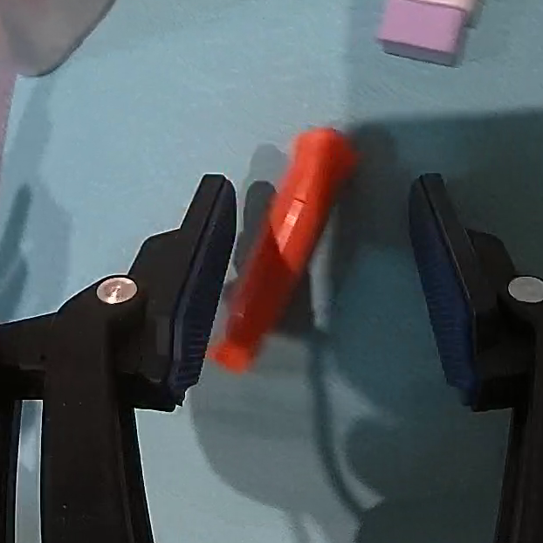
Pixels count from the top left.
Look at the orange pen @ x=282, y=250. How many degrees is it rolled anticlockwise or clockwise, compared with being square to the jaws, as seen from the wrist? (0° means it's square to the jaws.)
clockwise by 27°

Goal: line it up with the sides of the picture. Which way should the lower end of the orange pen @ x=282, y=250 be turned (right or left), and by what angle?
turn it right by 25°

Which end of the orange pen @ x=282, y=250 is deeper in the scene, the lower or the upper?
lower

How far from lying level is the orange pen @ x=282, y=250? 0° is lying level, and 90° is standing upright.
0°

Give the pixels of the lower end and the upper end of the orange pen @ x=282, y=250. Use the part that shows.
x=226, y=368 and x=337, y=130

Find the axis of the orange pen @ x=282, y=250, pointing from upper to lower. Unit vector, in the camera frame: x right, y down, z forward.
(-0.41, 0.89, 0.19)

